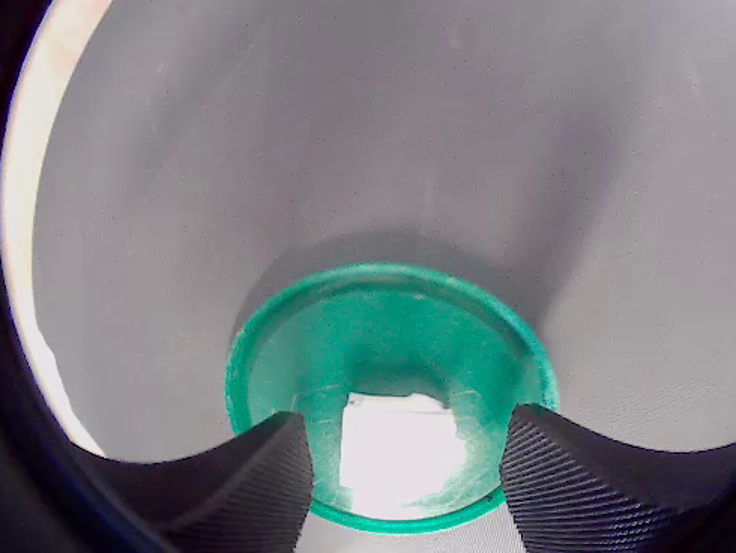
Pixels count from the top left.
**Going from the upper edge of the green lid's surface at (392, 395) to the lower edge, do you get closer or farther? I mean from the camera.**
farther

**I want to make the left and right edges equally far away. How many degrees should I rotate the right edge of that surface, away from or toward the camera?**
turn it away from the camera by 4 deg

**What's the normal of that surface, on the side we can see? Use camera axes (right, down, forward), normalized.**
[-0.11, 0.08, -0.99]

